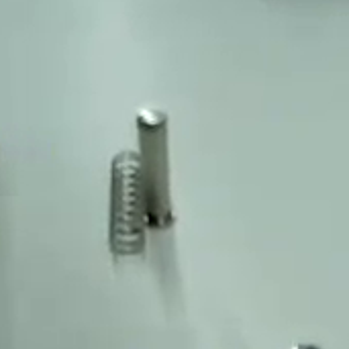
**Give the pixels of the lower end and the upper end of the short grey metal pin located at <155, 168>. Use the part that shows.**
<160, 226> and <151, 110>

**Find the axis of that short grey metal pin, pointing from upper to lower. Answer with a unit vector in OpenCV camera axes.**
[0.03, 0.72, 0.69]

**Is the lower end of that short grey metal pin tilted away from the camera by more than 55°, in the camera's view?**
no

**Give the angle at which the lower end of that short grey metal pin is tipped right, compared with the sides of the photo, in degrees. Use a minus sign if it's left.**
5

